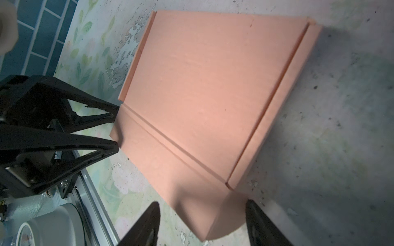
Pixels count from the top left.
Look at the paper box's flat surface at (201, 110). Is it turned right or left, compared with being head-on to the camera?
Left
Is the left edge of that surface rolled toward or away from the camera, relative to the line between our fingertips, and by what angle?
Away by 30°
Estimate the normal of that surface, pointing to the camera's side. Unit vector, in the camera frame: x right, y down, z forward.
(-0.51, -0.19, -0.84)
